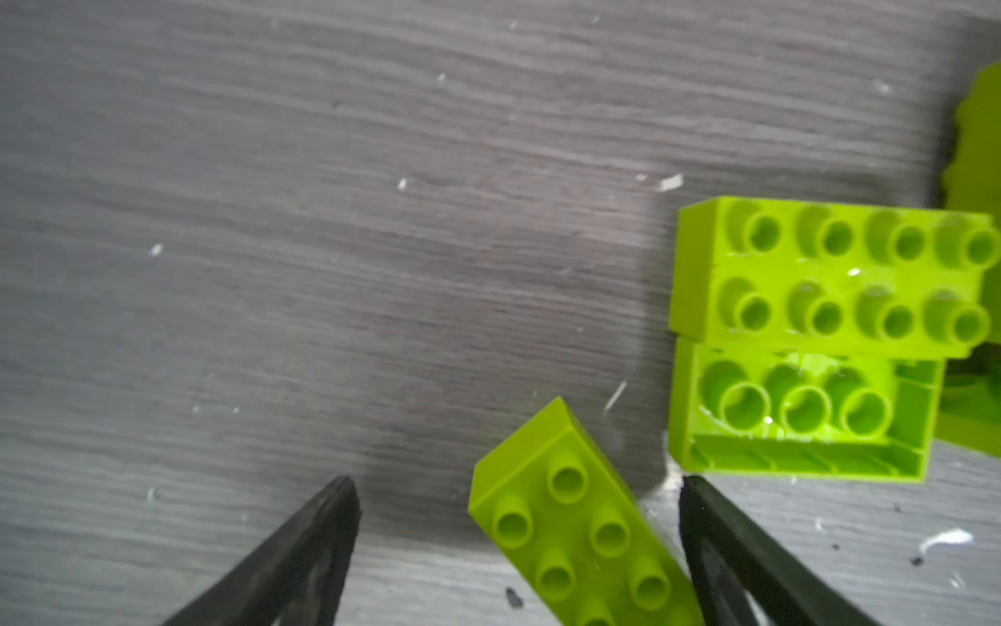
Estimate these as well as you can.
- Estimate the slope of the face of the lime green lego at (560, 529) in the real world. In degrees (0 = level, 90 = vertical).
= 3°
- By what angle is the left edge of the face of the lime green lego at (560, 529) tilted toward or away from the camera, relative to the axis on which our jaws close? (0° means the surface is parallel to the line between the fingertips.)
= away by 1°
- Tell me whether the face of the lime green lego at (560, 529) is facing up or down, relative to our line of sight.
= down
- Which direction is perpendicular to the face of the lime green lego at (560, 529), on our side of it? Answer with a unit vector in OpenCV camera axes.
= (-0.03, 0.09, -1.00)
